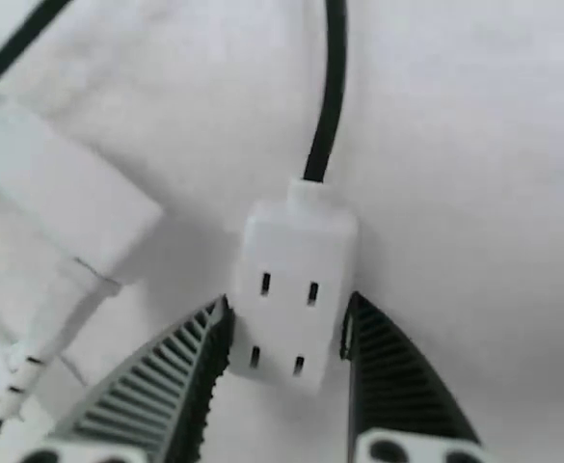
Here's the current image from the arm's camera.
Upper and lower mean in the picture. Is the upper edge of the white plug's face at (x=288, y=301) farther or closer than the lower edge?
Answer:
Closer.
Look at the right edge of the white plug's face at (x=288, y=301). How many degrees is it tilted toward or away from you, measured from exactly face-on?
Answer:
Toward by 7°.
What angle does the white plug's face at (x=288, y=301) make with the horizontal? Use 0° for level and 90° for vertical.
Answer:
3°.
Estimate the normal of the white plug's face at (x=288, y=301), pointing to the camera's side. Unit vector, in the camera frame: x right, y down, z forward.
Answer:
x=-0.13, y=0.26, z=-0.96
